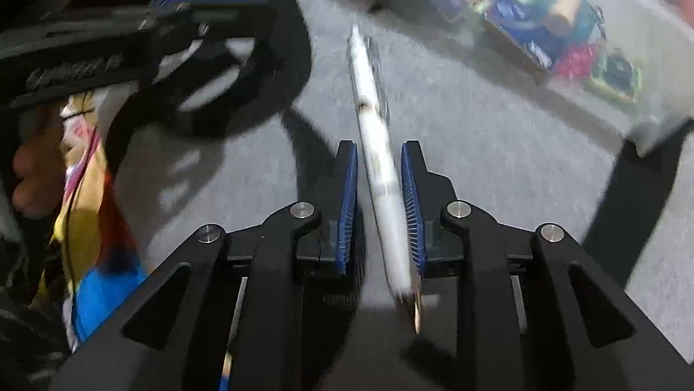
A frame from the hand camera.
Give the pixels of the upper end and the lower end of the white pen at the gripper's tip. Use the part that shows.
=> (x=354, y=24) and (x=414, y=334)
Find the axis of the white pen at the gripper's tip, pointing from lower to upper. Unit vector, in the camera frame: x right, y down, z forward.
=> x=-0.11, y=-0.93, z=0.34
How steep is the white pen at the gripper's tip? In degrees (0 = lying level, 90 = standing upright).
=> 2°
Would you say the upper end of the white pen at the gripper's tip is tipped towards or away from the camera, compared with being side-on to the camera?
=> away
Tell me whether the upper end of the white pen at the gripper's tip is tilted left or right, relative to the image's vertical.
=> left
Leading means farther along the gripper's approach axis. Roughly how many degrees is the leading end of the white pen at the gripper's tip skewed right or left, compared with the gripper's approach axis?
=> 11° left
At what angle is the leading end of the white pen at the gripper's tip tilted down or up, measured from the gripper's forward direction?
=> 33° up
